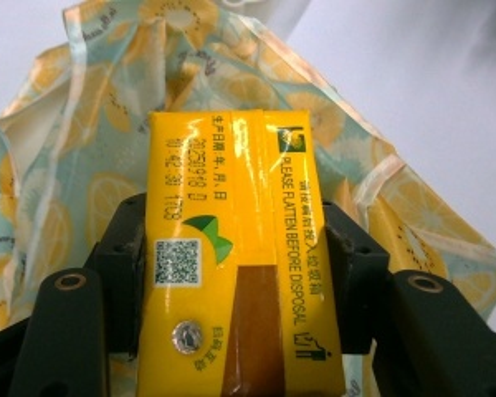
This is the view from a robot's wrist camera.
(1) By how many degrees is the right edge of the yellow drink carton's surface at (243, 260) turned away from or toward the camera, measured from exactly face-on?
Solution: 8° away from the camera
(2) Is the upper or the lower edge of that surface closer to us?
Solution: the lower edge
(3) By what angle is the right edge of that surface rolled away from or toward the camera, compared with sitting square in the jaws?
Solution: 0°
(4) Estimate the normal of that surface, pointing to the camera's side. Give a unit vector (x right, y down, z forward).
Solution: [0.14, -0.37, -0.92]
